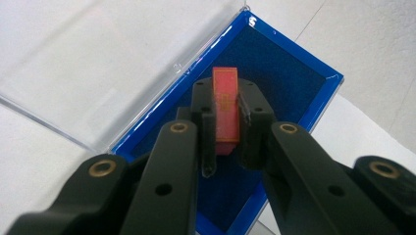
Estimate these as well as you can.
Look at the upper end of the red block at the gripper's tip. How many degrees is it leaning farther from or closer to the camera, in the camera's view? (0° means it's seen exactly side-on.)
farther by 17 degrees
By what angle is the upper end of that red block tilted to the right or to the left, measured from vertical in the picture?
left by 3 degrees
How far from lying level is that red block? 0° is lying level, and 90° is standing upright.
2 degrees
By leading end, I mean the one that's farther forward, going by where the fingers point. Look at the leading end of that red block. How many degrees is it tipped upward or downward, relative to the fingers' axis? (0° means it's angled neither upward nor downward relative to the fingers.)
up by 57 degrees
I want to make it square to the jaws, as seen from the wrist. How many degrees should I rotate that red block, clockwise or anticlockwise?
turn it clockwise by 2 degrees
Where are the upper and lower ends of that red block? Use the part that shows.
(x=225, y=67) and (x=230, y=155)
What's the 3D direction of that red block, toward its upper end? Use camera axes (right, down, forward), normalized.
[-0.03, -0.97, 0.26]
